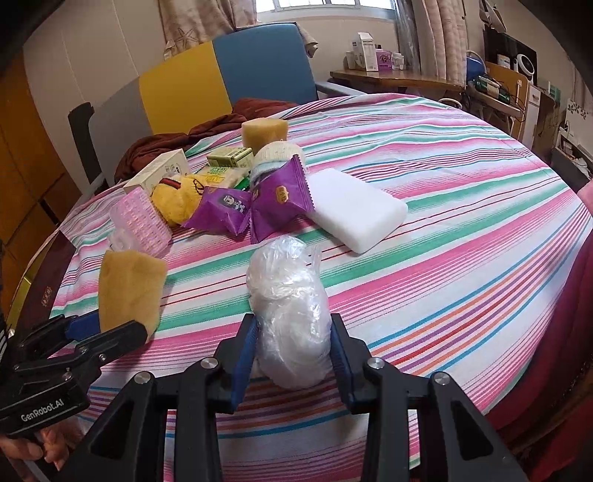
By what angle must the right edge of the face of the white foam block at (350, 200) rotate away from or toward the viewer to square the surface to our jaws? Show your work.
Normal (right, down, forward): (-0.22, -0.69, -0.69)
Line between the fingertips: (1.00, 0.00, 0.03)
Result: turn it away from the viewer by 14°
